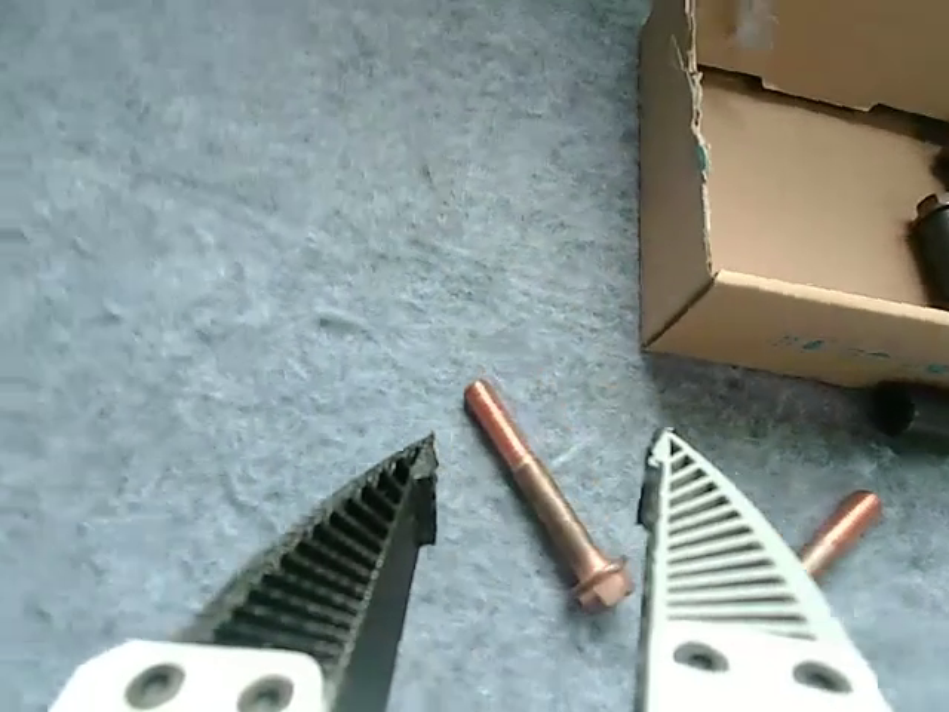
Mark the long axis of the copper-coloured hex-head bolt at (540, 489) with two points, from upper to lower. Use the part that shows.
(471, 383) and (614, 605)
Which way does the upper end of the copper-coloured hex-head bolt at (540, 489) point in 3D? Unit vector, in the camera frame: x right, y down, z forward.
x=-0.52, y=-0.79, z=0.33
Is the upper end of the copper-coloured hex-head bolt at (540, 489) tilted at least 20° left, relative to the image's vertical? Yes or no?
Yes.
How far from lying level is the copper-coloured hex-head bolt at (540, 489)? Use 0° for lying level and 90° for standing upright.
5°.
